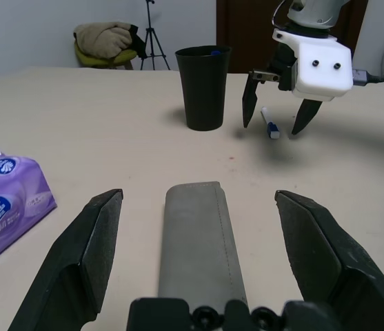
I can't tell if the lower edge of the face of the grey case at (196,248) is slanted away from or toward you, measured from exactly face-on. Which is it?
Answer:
toward me
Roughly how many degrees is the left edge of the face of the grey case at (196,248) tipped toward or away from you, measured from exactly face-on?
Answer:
away from me by 4°
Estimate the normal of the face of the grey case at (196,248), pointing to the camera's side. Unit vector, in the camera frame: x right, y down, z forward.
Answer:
x=-0.08, y=-0.82, z=-0.56
